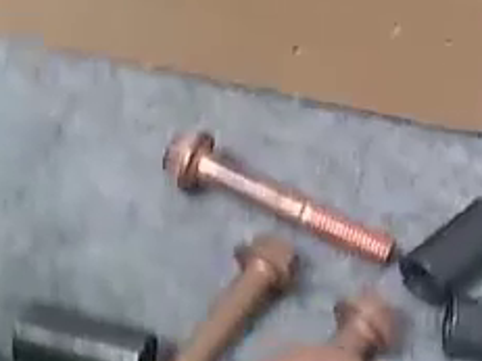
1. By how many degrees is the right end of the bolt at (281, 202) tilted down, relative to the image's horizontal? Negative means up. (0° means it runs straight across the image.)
25
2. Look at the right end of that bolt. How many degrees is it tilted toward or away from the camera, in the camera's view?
10° toward the camera
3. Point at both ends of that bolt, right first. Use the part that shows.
(393, 254) and (167, 148)
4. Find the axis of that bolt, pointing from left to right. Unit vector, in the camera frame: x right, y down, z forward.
x=0.88, y=0.41, z=-0.22
